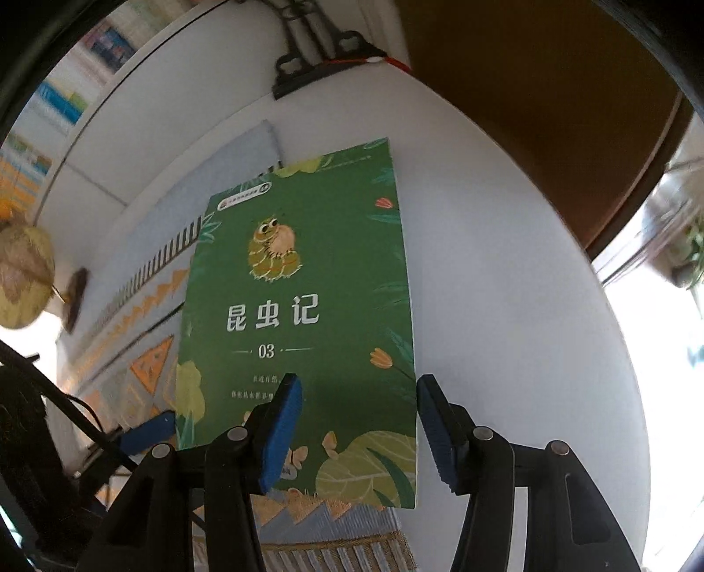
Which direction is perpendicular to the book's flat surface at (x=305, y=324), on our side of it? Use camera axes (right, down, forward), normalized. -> [-0.28, -0.37, -0.89]
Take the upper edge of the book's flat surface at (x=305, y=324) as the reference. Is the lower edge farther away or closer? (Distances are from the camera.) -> closer
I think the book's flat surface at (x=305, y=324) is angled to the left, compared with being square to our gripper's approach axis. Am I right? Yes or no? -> yes
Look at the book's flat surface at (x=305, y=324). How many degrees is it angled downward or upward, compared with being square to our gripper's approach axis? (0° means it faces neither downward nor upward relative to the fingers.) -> 32 deg upward
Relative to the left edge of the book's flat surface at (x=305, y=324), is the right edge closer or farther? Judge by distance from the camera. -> closer
